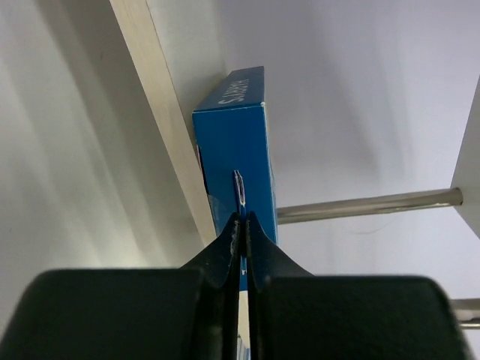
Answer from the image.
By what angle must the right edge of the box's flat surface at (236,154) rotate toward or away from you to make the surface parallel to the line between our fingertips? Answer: 0 deg
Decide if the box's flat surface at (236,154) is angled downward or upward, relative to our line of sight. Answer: Down
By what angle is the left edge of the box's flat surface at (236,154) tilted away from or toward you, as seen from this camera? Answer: 2 deg away
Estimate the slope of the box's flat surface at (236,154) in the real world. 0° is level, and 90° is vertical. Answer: 86 deg
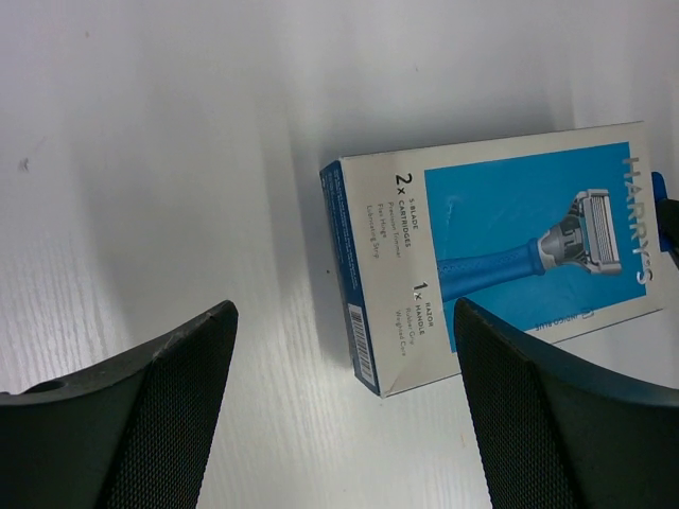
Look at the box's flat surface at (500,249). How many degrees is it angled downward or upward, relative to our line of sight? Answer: 2 deg up
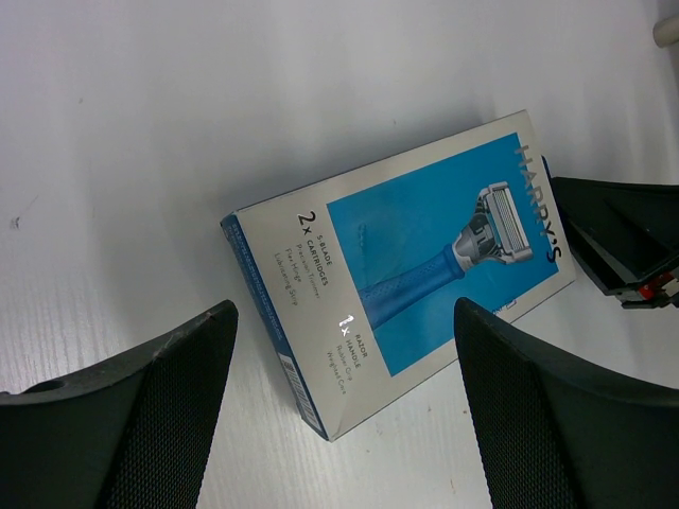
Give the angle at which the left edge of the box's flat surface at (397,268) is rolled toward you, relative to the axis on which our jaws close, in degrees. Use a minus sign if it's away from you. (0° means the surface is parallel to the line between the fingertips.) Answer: 26
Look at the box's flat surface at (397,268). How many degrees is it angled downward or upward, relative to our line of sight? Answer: 1 deg up
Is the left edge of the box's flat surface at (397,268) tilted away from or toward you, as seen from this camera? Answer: Toward
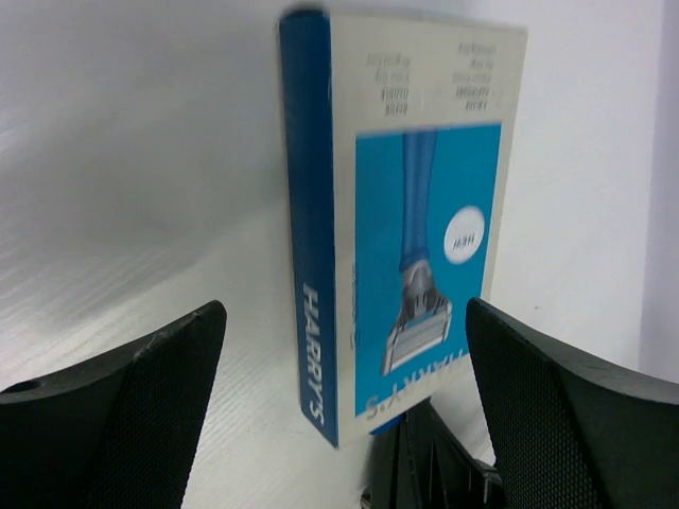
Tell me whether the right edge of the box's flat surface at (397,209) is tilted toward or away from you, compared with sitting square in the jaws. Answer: Away
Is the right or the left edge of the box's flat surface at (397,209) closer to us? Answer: Left
